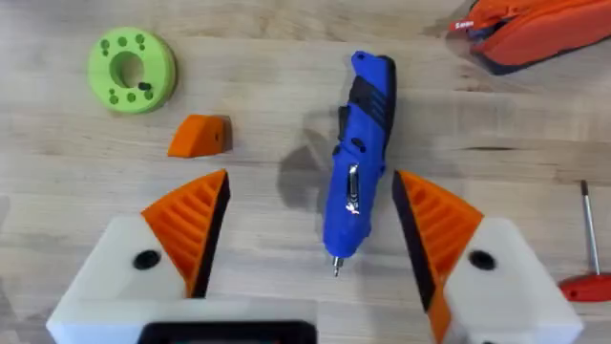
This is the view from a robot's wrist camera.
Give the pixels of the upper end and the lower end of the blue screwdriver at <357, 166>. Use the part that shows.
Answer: <380, 54> and <334, 276>
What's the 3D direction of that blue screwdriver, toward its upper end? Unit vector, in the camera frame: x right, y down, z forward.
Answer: (0.19, -0.98, -0.06)
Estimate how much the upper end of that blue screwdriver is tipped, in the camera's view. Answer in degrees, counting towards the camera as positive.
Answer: 1
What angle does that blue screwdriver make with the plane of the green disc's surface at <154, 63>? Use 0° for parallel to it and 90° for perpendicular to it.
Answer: 3°
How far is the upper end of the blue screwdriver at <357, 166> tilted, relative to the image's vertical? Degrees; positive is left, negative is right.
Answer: -12
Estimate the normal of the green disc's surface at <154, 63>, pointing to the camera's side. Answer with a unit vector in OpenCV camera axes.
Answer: (-0.08, 0.10, -0.99)
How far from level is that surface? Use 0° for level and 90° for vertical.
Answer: 1°
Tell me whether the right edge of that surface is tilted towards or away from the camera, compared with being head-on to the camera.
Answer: towards the camera
